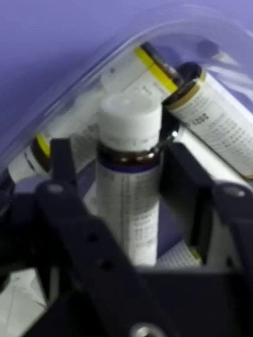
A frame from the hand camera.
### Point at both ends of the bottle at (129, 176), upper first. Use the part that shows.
(127, 92) and (132, 265)

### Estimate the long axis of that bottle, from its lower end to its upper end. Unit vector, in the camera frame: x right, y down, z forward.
[-0.02, -0.90, -0.44]

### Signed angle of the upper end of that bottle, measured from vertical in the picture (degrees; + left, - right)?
2

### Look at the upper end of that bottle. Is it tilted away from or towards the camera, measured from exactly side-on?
towards the camera

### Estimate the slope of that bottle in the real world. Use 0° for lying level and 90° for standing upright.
2°

